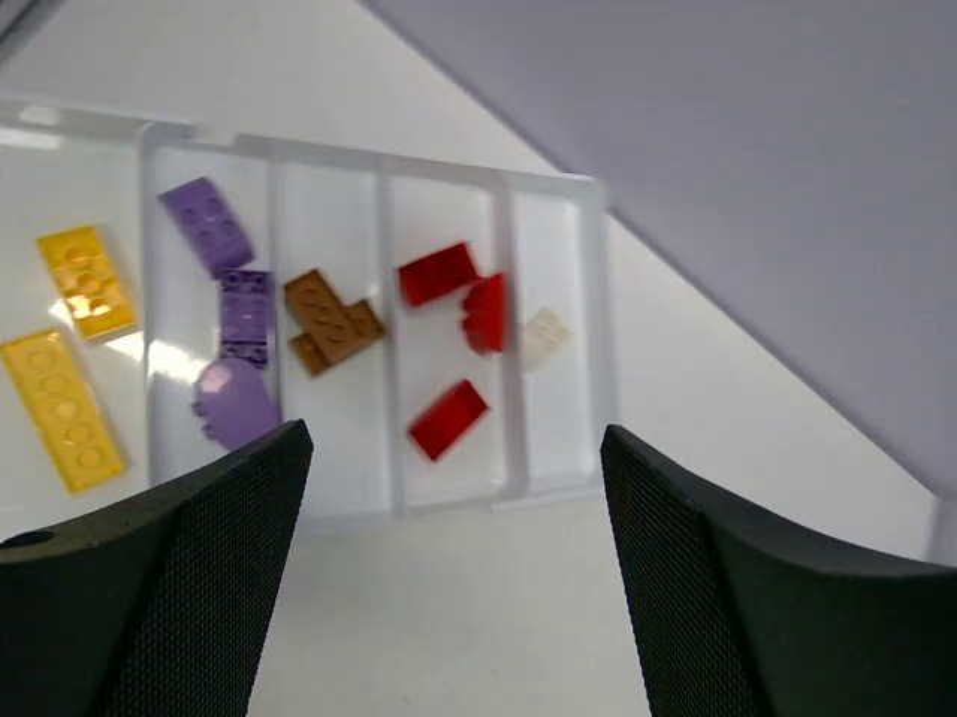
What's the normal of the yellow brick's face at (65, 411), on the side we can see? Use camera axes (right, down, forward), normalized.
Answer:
(0.38, -0.04, -0.92)
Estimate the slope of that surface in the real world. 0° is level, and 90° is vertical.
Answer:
6 deg
